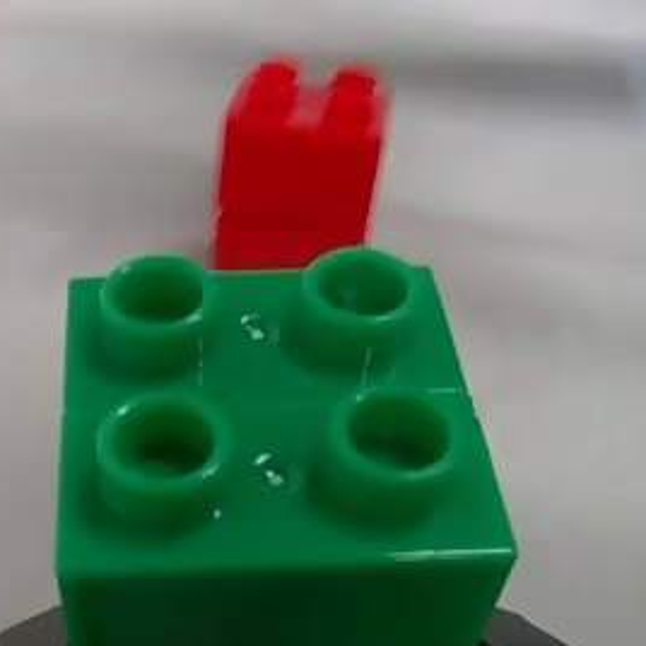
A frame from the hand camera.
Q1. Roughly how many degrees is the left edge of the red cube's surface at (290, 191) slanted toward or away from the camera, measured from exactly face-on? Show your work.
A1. Normal (right, down, forward): [-0.02, 0.41, -0.91]
Result: 3 degrees away from the camera.

